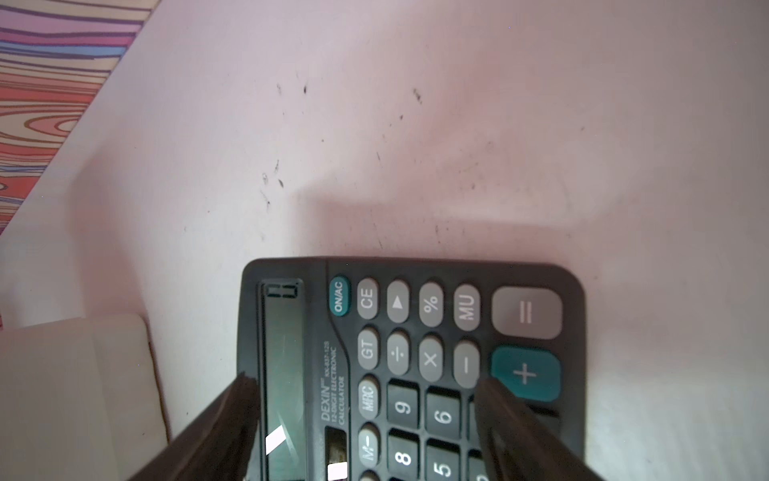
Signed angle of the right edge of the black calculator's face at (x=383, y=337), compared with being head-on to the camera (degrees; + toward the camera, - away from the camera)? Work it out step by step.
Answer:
Normal (right, down, forward): x=-0.31, y=-0.02, z=-0.95
Result: 20
